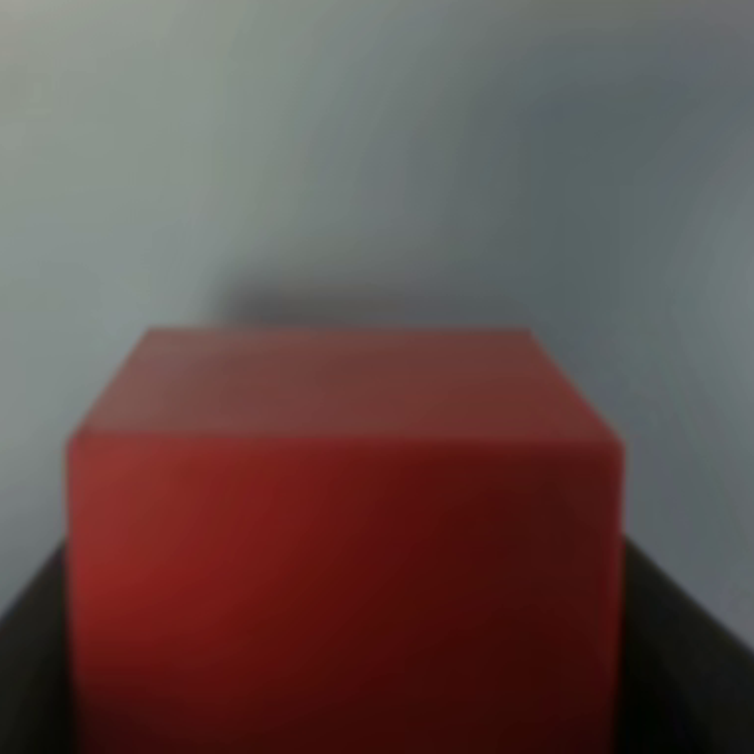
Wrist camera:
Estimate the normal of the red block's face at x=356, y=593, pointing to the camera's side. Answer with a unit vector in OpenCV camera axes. [0.07, 0.24, -0.97]
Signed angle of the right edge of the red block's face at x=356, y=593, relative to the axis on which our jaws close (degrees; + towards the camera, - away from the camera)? 1
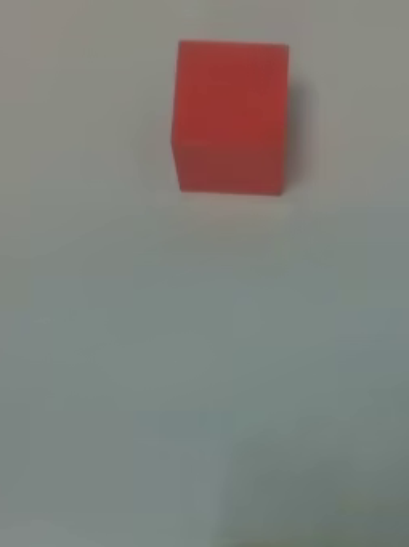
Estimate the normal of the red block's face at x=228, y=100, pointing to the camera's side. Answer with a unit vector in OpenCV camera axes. [-0.07, -0.41, -0.91]
